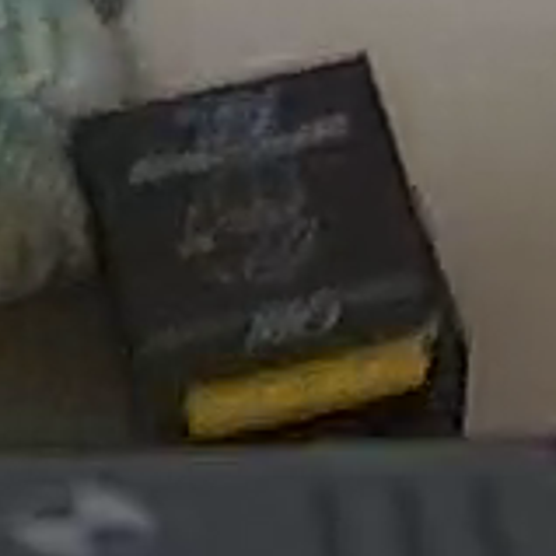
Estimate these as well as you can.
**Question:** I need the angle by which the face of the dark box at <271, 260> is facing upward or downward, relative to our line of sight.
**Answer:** 31 degrees up

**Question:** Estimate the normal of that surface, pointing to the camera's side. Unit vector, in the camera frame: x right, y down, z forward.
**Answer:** (-0.01, -0.51, -0.86)

